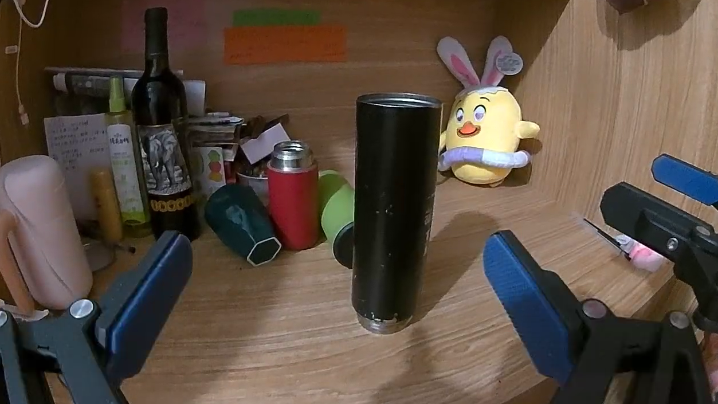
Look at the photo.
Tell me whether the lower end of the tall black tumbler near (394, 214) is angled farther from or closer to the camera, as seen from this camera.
Farther
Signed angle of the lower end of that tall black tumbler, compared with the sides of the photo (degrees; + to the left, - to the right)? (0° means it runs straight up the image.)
4
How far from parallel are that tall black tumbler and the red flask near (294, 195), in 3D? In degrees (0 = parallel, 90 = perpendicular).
2 deg
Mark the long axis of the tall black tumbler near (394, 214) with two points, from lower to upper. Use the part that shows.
(382, 333) and (401, 93)
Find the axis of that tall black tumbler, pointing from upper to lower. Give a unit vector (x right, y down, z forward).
x=-0.03, y=0.90, z=0.43
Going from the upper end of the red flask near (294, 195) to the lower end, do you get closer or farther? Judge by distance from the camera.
Farther
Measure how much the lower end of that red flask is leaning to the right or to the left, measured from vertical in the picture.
Right by 3 deg
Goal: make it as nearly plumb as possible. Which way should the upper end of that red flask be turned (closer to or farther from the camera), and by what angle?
Turn it closer to the camera by 3 deg
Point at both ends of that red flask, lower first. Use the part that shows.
(297, 249) and (291, 141)
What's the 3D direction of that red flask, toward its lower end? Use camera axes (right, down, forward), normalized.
x=-0.01, y=0.92, z=0.40
